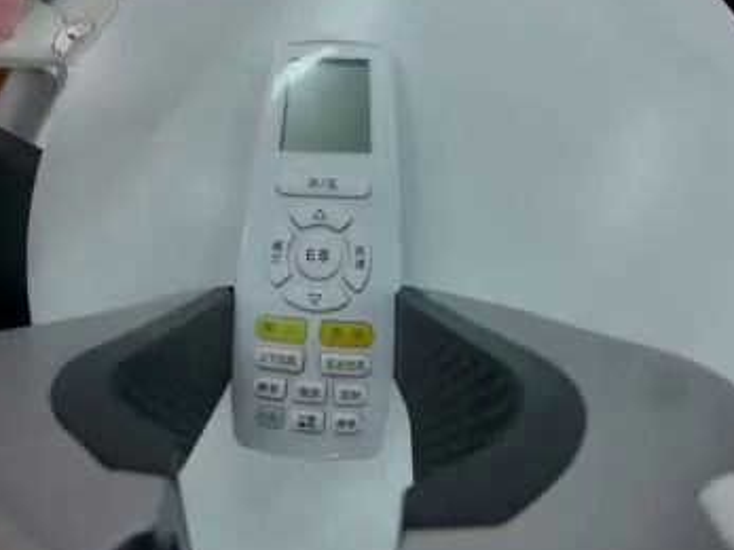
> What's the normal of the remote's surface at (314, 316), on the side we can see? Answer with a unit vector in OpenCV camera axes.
[0.07, -0.02, -1.00]
